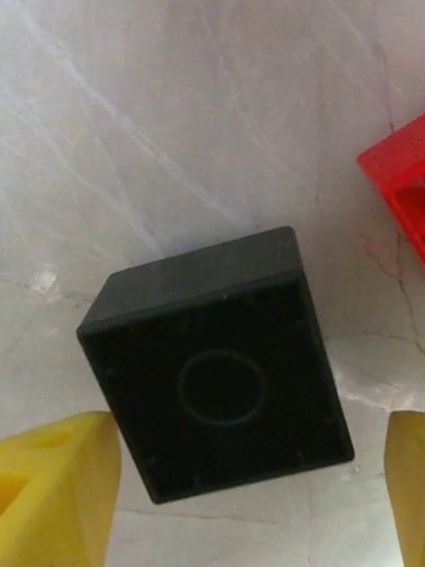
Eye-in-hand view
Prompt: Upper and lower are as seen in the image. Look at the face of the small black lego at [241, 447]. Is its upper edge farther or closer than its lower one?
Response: Closer

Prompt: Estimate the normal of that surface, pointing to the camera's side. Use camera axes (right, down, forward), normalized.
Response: x=-0.10, y=0.39, z=-0.92

